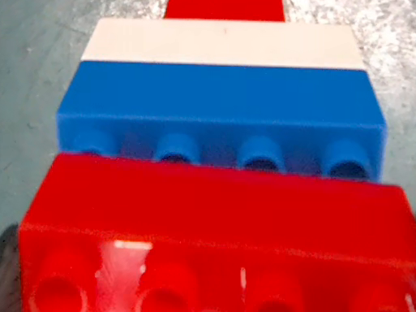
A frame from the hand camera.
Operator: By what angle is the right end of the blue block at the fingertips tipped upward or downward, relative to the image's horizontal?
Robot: down by 6°
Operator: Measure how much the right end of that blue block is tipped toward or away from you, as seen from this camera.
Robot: toward by 3°
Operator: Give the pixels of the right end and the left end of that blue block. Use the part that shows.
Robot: x=385, y=133 and x=59, y=100
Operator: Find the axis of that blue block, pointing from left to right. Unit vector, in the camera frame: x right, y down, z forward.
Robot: (0.99, 0.09, -0.06)
